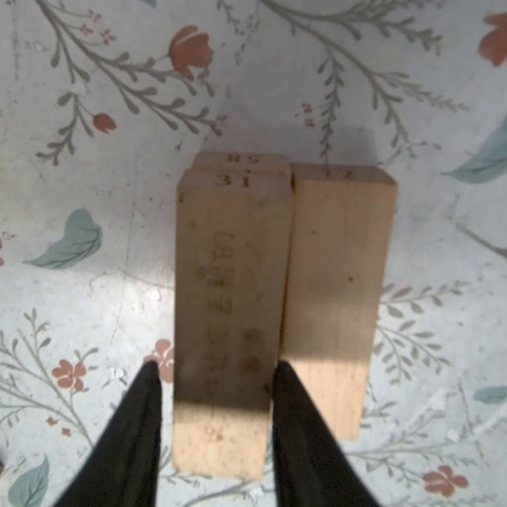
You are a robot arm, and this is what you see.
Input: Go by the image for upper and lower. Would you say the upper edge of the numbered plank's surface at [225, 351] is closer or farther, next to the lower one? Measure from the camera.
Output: Closer
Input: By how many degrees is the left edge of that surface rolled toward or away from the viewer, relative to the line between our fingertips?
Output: Away from the viewer by 5 deg
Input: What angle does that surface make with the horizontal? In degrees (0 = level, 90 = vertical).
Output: 1 deg
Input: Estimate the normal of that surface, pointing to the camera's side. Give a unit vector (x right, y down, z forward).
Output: (0.01, 0.49, -0.87)
